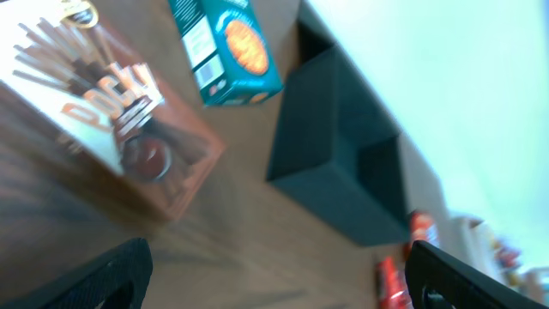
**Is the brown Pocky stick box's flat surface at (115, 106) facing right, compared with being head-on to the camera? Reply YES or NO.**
YES

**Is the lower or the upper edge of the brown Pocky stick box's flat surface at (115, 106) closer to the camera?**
lower

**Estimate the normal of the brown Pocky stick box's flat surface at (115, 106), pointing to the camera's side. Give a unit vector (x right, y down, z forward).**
(0.73, -0.27, -0.63)

